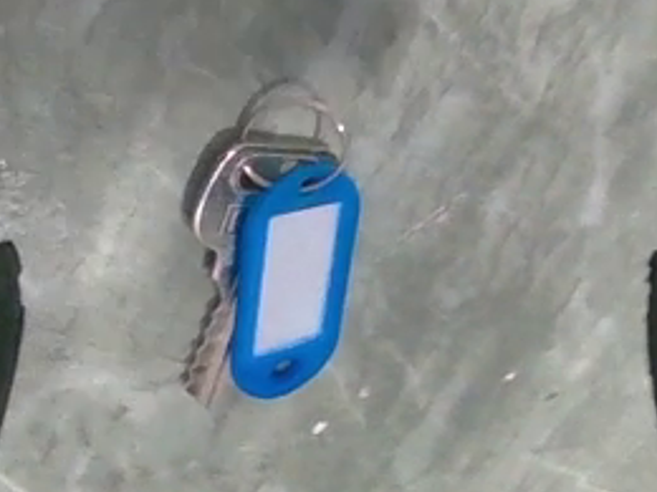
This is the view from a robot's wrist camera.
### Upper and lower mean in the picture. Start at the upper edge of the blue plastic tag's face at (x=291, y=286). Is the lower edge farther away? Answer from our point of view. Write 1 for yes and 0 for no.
1

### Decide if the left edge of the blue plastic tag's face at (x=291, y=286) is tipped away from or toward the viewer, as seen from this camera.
toward

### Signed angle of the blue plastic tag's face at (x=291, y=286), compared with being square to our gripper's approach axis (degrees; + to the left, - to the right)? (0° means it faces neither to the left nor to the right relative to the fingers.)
-33

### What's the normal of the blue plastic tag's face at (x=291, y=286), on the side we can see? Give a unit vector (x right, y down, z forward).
x=0.48, y=0.52, z=-0.70

